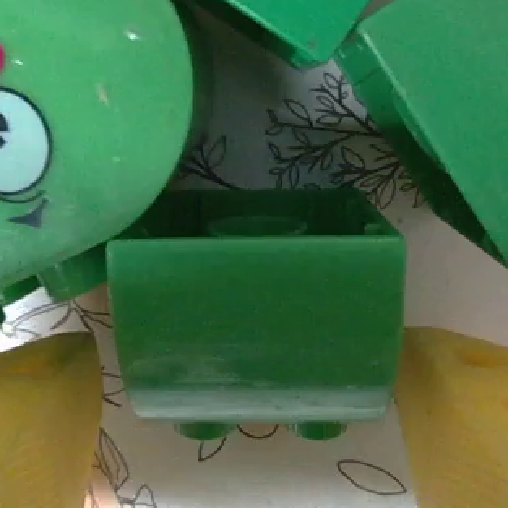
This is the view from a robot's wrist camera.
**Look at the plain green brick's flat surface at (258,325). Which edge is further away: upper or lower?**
The lower edge

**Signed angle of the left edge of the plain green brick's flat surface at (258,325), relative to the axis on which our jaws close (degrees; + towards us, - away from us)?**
-1

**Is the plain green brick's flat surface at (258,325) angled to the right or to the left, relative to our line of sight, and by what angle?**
To the right by 1°

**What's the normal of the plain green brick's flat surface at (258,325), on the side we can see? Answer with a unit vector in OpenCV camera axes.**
x=0.00, y=0.50, z=-0.86

